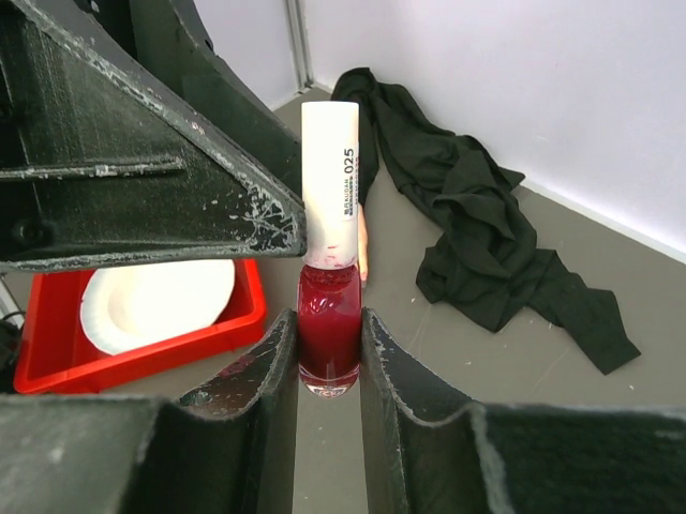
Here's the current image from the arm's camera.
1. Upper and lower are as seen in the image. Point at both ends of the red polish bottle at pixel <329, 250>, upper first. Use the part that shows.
<330, 101> and <328, 397>
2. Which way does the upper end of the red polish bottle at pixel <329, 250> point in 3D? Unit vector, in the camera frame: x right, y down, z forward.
x=0.01, y=-0.98, z=-0.21
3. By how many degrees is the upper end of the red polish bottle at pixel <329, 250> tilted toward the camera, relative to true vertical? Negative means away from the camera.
-39
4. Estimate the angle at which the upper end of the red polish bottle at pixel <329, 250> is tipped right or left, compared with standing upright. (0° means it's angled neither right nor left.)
Right by 12°.
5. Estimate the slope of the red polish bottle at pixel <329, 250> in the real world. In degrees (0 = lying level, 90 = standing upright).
50°.
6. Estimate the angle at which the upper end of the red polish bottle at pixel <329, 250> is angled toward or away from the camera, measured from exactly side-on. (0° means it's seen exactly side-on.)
Toward the camera by 13°.
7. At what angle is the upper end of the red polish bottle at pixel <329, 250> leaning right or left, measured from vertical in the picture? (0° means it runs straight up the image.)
0°.
